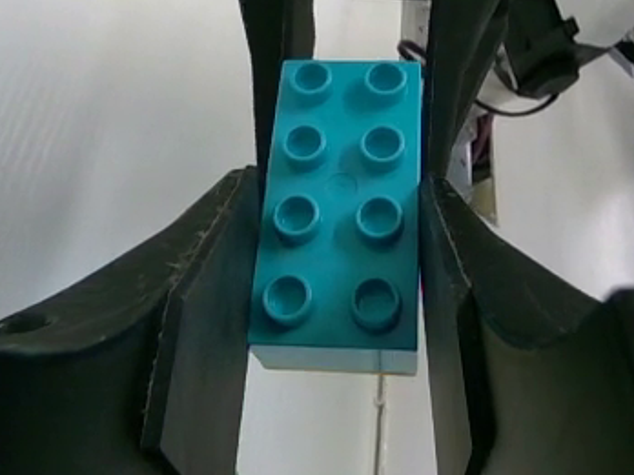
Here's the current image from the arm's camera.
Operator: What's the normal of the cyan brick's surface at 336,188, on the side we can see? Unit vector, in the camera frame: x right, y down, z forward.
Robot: x=-0.10, y=-0.35, z=-0.93
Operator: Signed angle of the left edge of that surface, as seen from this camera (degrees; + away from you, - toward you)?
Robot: 5
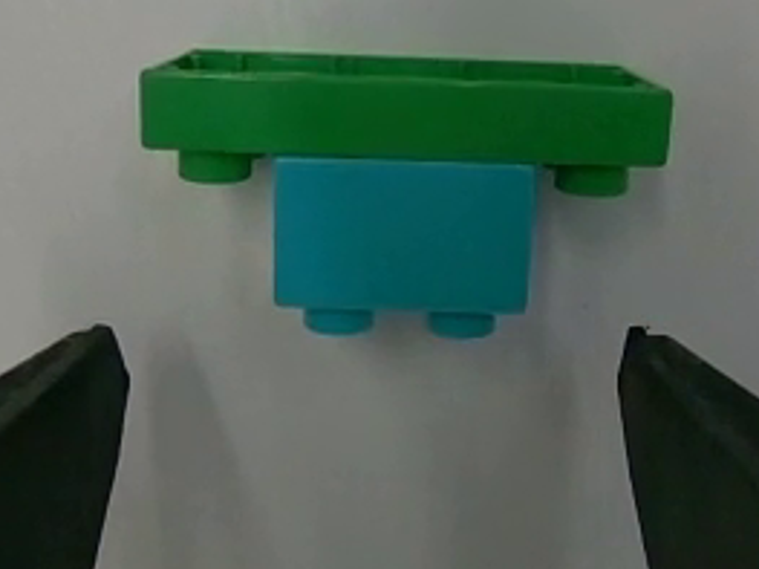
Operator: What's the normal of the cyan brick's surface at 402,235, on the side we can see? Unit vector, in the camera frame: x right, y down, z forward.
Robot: x=-0.02, y=0.29, z=-0.96
